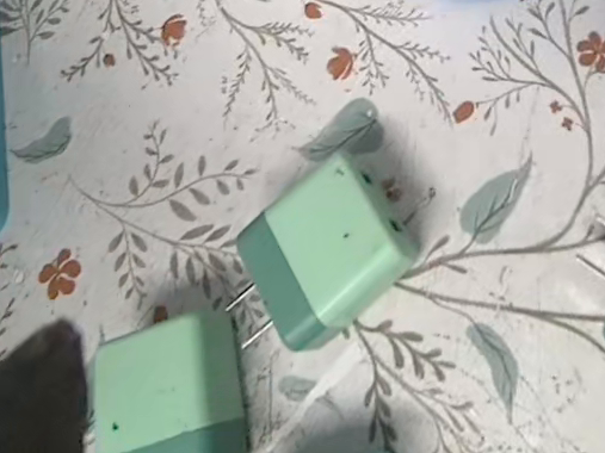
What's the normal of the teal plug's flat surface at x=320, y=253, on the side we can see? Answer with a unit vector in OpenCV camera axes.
[-0.41, -0.08, -0.91]
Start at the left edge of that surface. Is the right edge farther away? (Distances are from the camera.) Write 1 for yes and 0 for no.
0
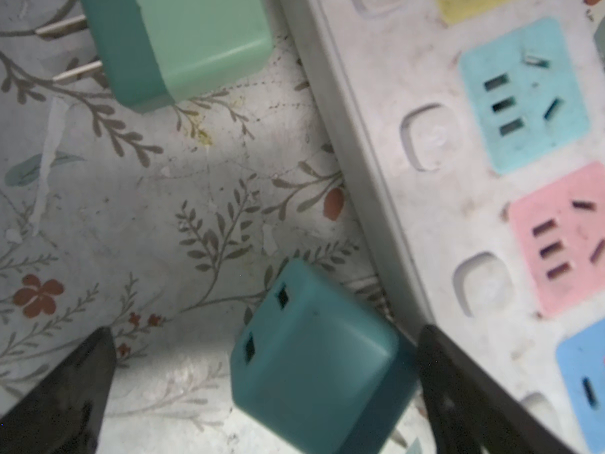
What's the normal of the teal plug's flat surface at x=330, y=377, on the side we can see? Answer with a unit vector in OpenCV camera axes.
[0.19, 0.14, -0.97]
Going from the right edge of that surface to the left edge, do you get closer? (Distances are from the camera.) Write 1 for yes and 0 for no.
1
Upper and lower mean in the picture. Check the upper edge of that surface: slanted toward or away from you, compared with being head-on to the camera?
Toward
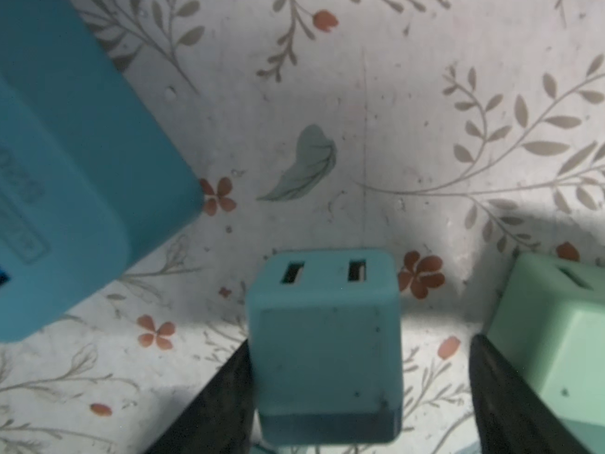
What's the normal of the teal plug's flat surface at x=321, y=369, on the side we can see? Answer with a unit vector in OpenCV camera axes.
[-0.22, 0.29, -0.93]
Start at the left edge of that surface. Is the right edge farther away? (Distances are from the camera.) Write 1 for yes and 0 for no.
0
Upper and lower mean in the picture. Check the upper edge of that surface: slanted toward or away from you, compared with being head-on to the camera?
Toward
